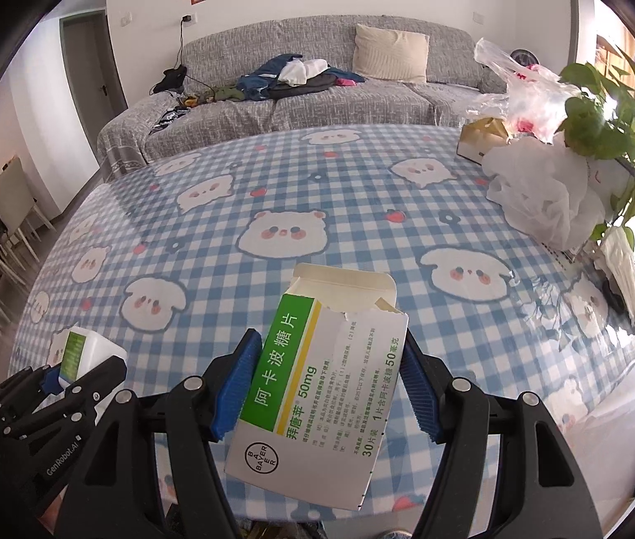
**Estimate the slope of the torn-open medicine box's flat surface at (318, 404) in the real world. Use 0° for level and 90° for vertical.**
8 degrees

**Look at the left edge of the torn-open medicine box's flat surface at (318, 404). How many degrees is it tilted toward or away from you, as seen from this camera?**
away by 5 degrees

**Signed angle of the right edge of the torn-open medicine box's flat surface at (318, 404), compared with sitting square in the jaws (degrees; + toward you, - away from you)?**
3

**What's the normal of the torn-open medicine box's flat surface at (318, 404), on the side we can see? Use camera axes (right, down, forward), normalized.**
(-0.09, -0.50, -0.86)

